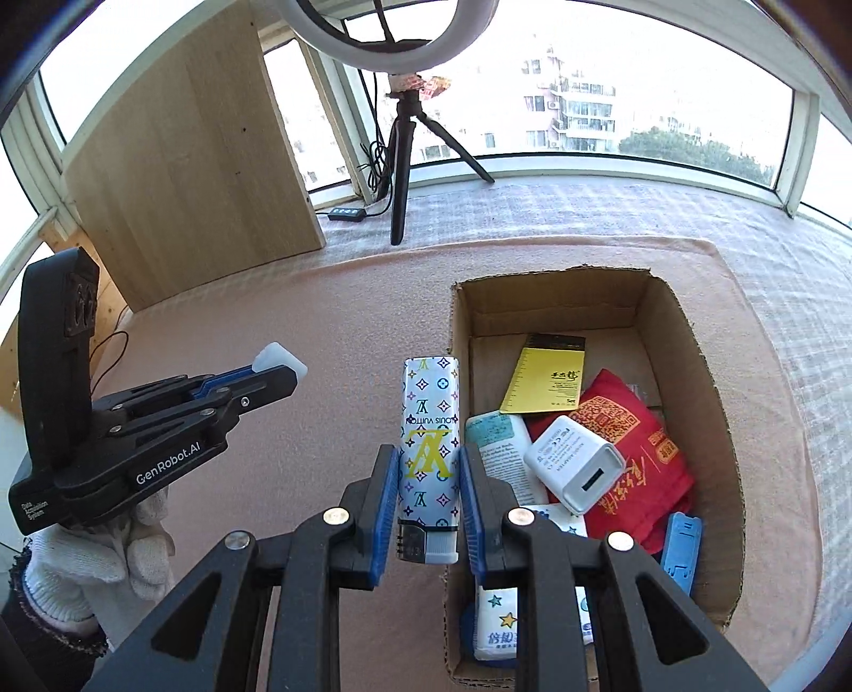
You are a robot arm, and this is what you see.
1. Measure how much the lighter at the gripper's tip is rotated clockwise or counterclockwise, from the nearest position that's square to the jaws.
clockwise by 3°
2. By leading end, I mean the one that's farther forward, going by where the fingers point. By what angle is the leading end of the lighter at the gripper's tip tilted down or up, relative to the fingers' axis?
up by 51°
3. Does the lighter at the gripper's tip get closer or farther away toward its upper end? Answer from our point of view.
farther away
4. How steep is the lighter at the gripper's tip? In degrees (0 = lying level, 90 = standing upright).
8°
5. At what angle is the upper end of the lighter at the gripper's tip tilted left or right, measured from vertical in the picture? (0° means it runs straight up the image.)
right by 2°
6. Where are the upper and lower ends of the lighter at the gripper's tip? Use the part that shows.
434,355 and 425,563
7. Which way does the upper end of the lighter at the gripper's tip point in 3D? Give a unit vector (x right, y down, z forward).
x=0.04, y=-0.88, z=0.48
